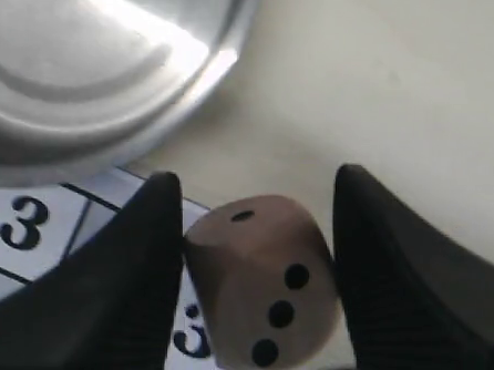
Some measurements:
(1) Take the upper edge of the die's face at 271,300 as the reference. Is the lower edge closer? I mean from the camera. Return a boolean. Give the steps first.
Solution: Normal (right, down, forward): (0.31, 0.20, -0.93)
Result: False
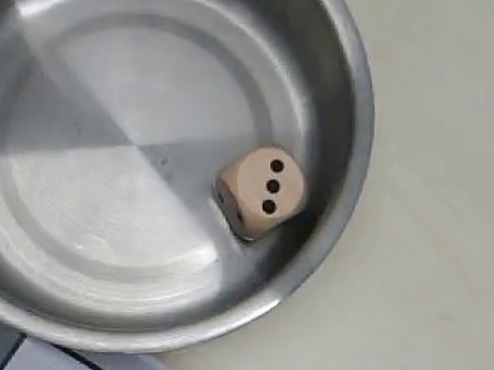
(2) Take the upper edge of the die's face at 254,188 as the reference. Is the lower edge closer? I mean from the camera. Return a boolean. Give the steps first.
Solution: Normal (right, down, forward): (0.20, -0.28, -0.94)
Result: True
